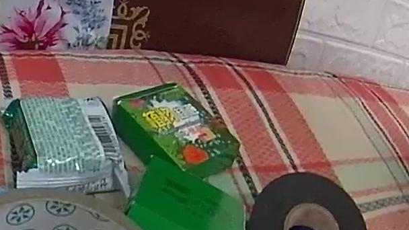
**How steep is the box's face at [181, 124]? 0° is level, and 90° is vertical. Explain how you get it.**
Normal (right, down, forward): [0.38, -0.76, -0.53]
Up: [0.34, -0.81, -0.48]
Result: 5 degrees

